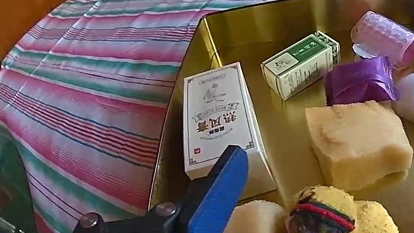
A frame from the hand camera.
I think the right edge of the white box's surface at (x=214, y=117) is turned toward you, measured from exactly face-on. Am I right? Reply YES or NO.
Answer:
YES
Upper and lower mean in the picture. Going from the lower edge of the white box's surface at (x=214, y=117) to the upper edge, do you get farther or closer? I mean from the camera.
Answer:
Farther.
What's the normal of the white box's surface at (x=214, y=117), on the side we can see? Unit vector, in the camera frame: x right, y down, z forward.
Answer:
x=-0.36, y=-0.64, z=-0.68
